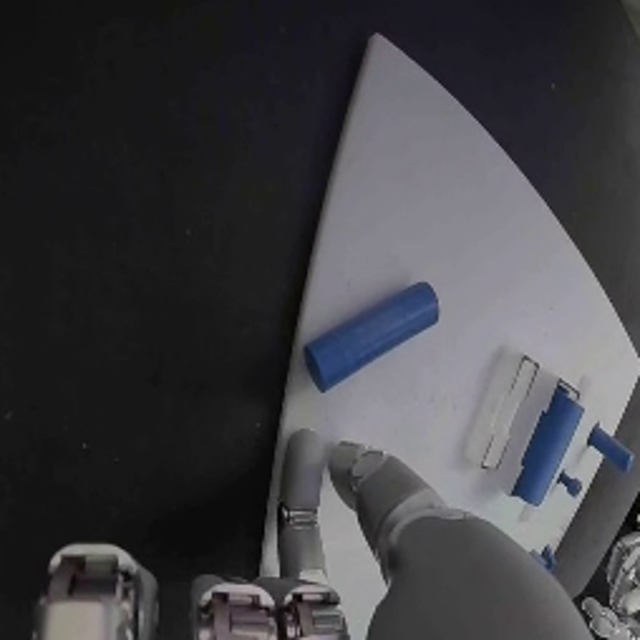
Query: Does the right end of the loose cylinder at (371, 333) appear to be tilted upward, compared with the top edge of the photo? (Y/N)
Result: Y
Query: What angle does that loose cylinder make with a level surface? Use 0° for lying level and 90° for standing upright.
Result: 2°
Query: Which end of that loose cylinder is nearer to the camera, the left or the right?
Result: the left end
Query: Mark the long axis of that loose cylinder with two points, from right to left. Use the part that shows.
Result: (437, 298) and (308, 372)
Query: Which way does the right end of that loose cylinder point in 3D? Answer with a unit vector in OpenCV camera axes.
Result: (0.85, -0.40, 0.35)
